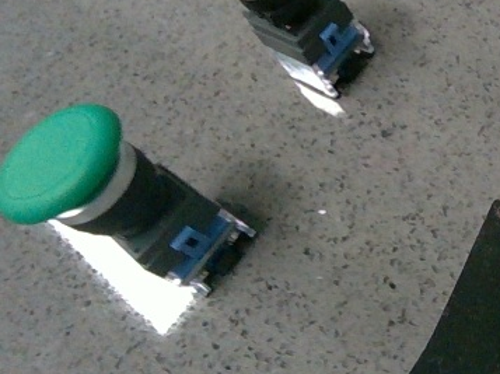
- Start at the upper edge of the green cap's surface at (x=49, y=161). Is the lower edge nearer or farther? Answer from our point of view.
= Nearer.
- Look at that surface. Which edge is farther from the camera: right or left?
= Left.
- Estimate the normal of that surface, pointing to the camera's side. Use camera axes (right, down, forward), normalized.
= [-0.50, -0.41, -0.77]
